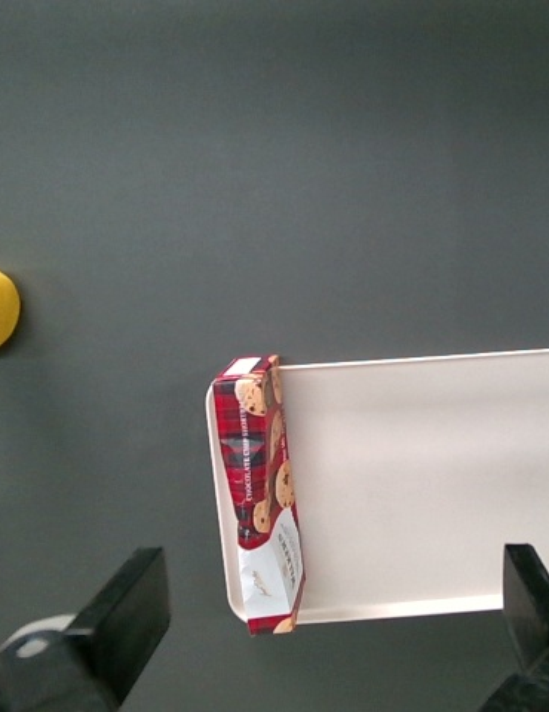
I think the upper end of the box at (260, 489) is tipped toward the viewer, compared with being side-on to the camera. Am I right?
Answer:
yes
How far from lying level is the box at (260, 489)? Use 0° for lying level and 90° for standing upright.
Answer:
1°
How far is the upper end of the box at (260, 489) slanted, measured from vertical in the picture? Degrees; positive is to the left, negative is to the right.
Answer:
8
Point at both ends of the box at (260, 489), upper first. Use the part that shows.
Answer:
(242, 357) and (280, 631)
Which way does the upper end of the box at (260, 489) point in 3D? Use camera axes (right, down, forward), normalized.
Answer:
[-0.12, -0.98, -0.13]
